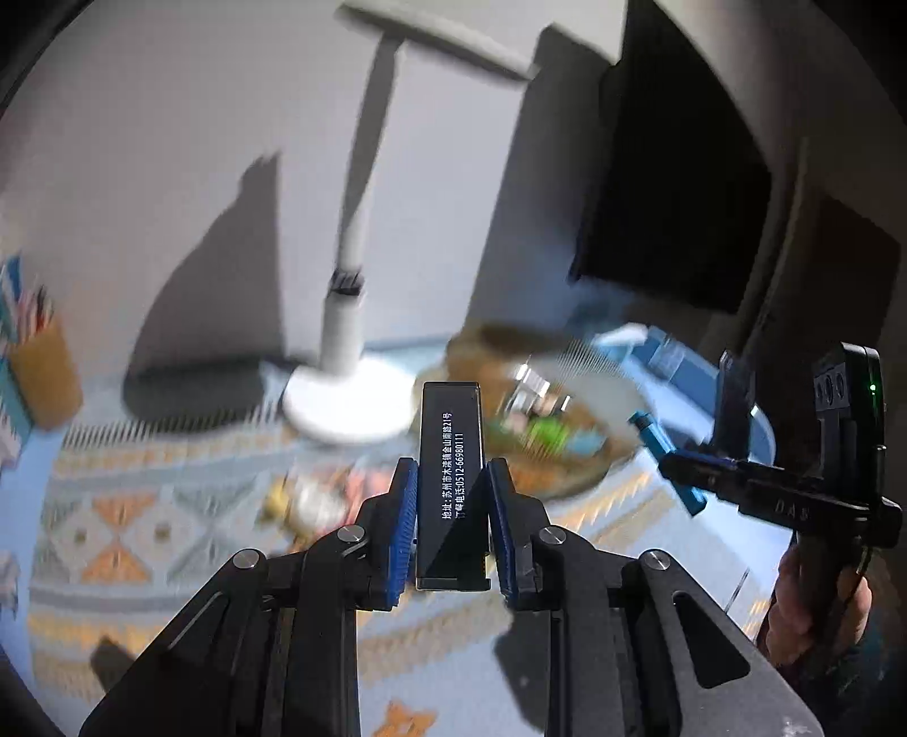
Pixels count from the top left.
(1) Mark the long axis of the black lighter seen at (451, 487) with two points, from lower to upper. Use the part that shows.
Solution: (451, 591) and (451, 381)
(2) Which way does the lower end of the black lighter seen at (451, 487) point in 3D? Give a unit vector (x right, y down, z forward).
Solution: x=0.00, y=0.77, z=-0.64
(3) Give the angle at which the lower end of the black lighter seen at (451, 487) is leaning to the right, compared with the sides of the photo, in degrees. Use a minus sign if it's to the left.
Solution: 0
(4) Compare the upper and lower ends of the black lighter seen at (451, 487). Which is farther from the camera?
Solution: upper
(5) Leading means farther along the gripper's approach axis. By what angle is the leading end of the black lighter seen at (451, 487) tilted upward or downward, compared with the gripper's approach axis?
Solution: up by 37°
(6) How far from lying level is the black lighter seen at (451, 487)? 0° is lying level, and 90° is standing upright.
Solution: 19°
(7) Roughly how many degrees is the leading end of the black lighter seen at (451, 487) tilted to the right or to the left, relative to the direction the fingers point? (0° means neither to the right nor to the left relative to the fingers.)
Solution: right by 1°
